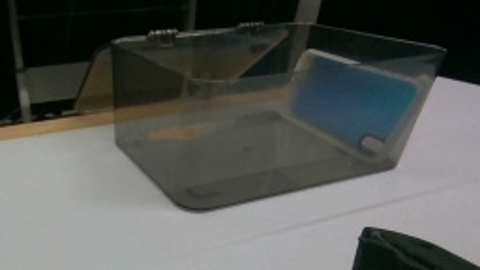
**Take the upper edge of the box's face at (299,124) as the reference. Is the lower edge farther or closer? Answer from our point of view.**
Farther.

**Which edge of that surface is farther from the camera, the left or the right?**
The right edge.

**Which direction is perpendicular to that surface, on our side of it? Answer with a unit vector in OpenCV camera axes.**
(0.57, 0.37, -0.73)

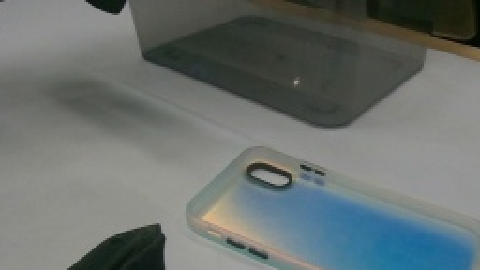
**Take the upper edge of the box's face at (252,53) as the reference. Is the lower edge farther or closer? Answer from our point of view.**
Farther.

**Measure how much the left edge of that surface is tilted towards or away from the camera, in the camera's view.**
Away from the camera by 44 degrees.

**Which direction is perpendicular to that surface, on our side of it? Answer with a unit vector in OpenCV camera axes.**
(-0.68, 0.42, -0.60)

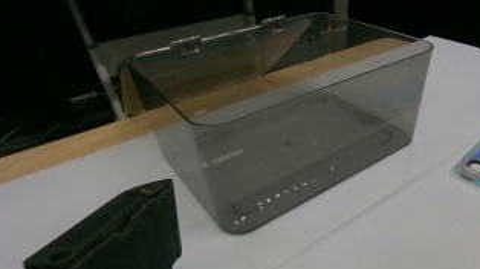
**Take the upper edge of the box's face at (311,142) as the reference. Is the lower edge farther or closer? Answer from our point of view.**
Farther.

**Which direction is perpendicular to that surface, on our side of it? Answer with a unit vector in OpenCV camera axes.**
(0.47, 0.41, -0.78)

